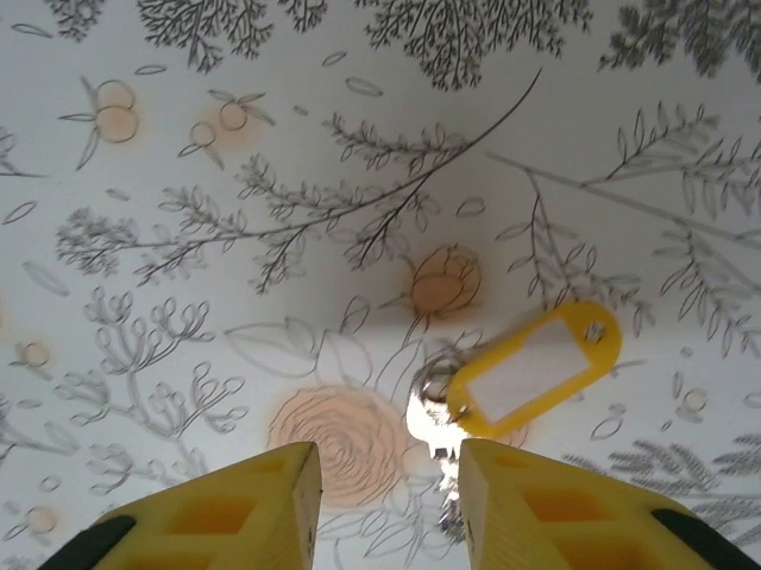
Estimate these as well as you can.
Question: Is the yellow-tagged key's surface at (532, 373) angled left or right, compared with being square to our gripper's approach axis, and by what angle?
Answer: 3 degrees left

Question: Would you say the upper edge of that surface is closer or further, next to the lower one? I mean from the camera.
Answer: Closer

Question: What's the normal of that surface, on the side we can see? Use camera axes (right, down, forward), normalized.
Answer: (-0.06, 0.19, -0.98)

